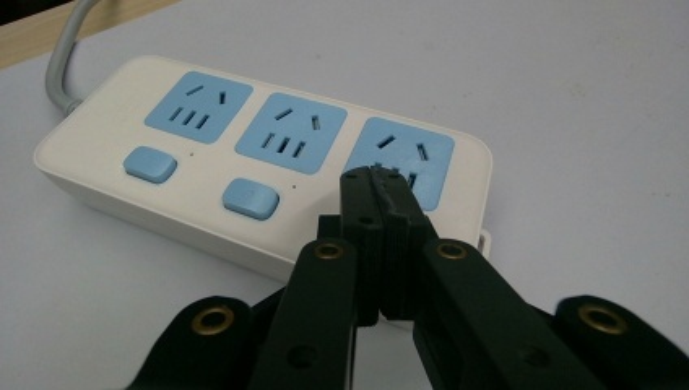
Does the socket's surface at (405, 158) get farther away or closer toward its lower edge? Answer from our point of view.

Closer.

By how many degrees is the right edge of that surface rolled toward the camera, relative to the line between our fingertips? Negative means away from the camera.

2

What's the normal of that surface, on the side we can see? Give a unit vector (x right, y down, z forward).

x=-0.03, y=-0.52, z=-0.85

